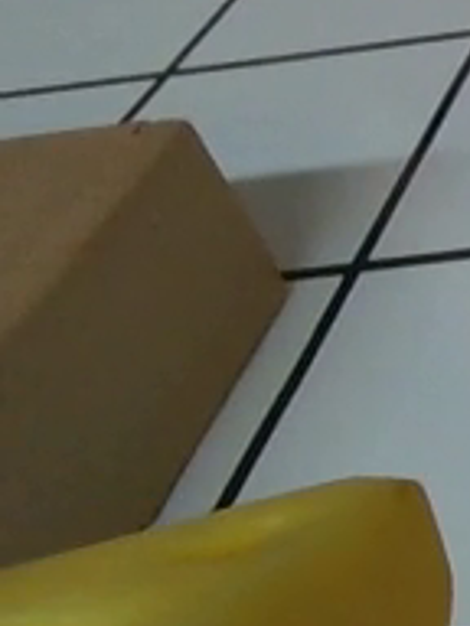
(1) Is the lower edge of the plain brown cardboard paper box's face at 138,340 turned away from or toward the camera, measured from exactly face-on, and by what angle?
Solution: Toward by 6°
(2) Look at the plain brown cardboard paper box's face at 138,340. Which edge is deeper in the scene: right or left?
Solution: Right
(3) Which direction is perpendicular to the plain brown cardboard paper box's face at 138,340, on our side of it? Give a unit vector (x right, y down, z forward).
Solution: [0.82, -0.08, -0.57]
